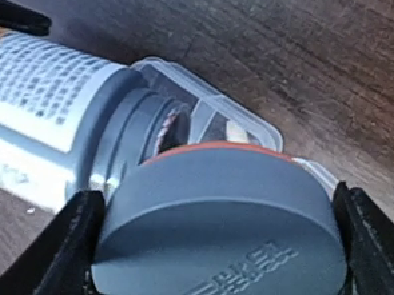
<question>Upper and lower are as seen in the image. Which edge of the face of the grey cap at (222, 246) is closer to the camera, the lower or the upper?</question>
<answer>Upper</answer>
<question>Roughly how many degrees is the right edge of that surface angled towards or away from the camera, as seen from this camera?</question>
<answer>0 deg</answer>
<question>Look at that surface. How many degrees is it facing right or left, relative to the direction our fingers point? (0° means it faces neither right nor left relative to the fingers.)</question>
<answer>0 deg</answer>
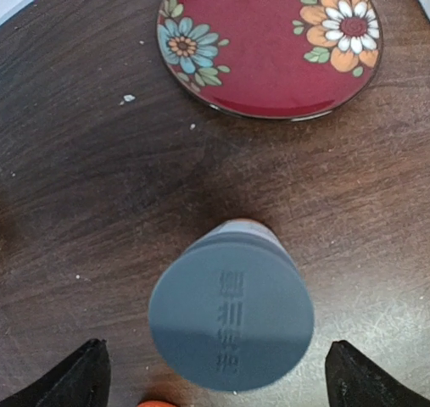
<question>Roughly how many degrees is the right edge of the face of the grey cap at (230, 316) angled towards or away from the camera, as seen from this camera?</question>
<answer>Towards by 4 deg</answer>
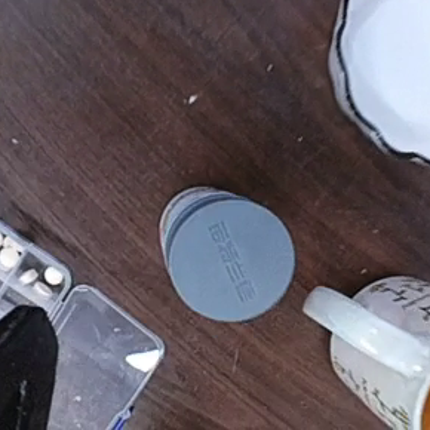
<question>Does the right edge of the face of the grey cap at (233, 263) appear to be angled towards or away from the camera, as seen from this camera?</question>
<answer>Away</answer>
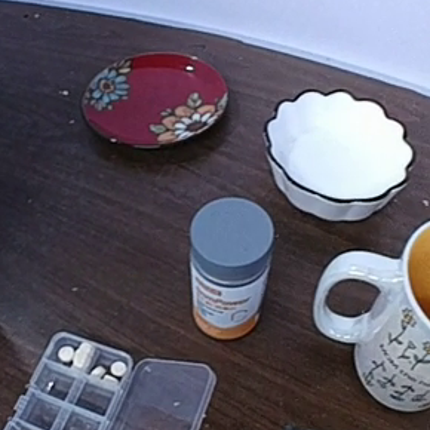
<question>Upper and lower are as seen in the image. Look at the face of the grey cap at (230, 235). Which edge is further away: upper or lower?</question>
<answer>Upper</answer>
